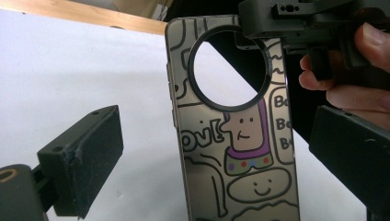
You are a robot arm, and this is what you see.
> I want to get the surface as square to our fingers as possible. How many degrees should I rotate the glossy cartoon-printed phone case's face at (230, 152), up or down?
turn it 17° down
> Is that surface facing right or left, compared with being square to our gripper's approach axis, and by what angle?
7° right
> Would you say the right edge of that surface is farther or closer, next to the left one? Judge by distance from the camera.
farther
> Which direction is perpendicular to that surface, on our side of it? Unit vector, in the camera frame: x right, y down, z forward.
[0.12, 0.02, -0.99]
